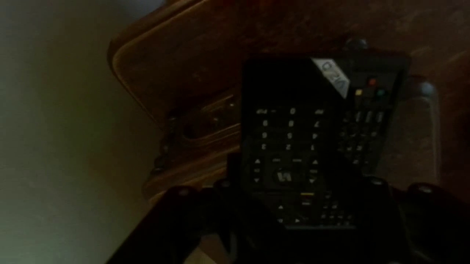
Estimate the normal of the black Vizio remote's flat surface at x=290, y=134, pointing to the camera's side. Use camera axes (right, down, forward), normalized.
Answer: [0.03, 0.51, -0.86]
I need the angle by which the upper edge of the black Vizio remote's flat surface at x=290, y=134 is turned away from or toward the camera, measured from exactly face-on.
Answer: 32° toward.
